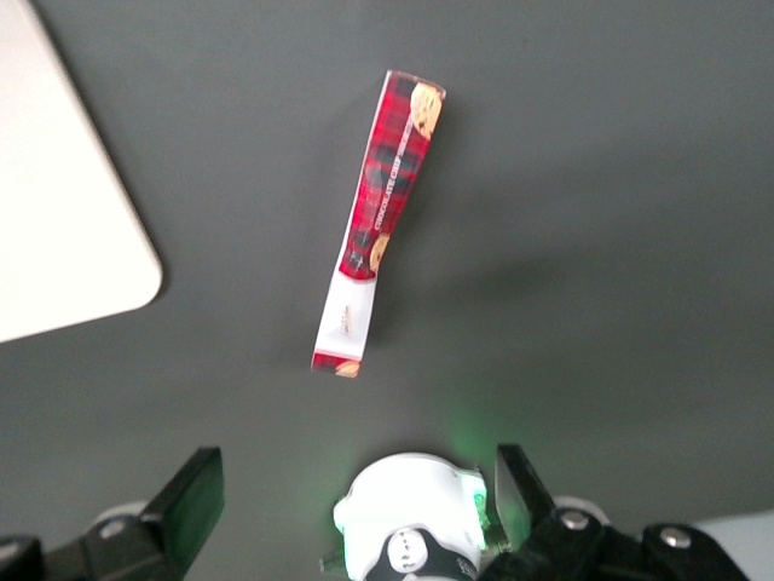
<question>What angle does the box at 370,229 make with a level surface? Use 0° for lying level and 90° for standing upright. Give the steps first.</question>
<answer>Ends: upper 416,76; lower 327,372
Axis, lower to upper (right, down, forward): (0.29, -0.84, -0.46)
Up: (0.05, 0.42, -0.91)
Result: 4°</answer>
